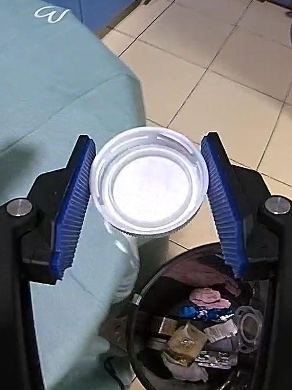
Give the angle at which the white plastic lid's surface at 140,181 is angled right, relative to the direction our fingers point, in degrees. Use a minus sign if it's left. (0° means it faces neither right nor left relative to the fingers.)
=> -6
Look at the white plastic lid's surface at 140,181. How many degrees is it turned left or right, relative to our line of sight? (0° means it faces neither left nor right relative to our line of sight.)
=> 5° left
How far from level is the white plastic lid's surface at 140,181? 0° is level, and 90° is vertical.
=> 19°
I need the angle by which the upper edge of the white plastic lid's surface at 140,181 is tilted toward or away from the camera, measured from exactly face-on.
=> 8° away
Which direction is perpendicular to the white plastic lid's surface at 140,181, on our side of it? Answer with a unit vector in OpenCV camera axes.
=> (-0.08, -0.10, -0.99)
